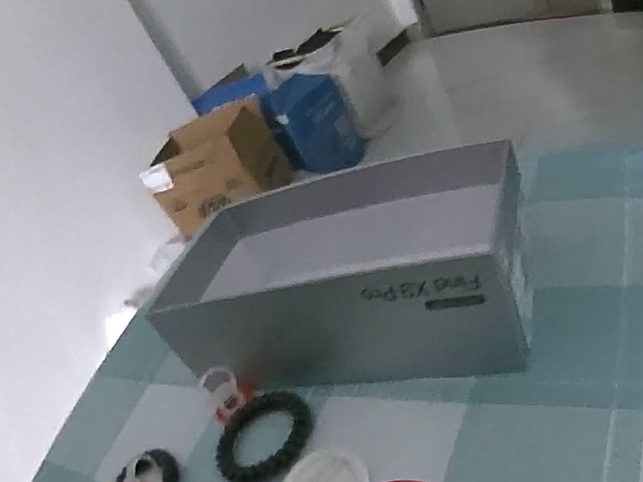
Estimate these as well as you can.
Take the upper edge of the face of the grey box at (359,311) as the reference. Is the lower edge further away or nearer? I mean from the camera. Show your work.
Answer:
Normal (right, down, forward): x=-0.32, y=0.59, z=-0.74
Result: Further away
